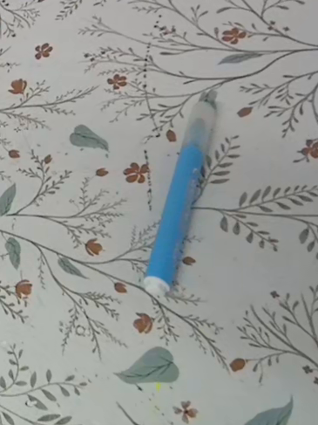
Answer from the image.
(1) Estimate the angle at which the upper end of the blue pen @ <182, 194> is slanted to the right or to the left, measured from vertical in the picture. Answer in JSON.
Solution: {"direction": "right", "degrees": 16}
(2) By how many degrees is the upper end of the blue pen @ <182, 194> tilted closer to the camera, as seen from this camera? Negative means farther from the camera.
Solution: -31
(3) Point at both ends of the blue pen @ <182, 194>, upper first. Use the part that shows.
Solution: <211, 91> and <154, 296>
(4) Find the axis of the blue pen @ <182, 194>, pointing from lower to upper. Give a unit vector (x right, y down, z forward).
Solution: [0.26, -0.84, 0.47]
